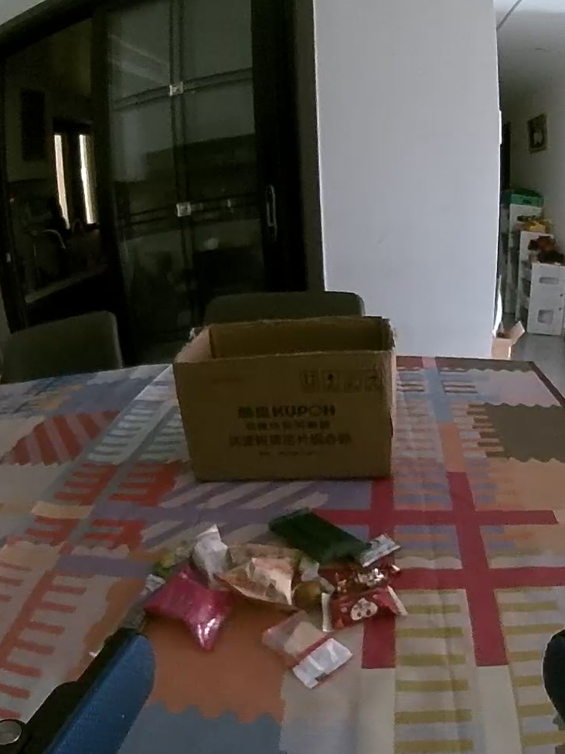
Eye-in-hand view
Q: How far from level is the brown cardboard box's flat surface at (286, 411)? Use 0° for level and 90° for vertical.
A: 89 degrees
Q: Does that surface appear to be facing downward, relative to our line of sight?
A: Yes
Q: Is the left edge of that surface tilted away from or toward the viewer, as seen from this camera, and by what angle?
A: 9 degrees away from the viewer
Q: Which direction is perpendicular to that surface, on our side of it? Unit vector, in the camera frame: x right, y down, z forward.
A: (-0.15, 0.39, -0.91)
